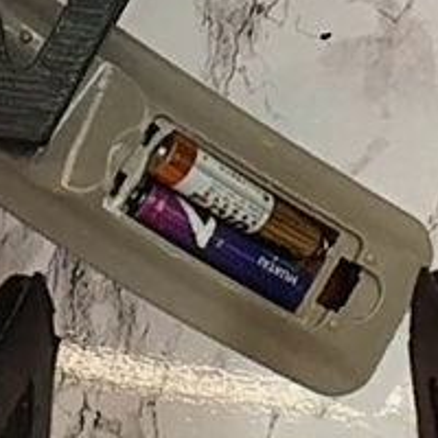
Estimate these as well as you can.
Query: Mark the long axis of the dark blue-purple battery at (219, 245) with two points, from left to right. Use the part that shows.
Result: (134, 192) and (305, 296)
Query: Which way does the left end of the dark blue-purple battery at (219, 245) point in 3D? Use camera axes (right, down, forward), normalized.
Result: (-0.83, -0.52, -0.21)
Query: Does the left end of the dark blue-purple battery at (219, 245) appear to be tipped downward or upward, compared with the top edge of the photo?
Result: Up
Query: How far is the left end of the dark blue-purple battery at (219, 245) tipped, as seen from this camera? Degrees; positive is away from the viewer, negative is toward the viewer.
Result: -14
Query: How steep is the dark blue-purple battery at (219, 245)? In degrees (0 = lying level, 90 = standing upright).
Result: 32 degrees
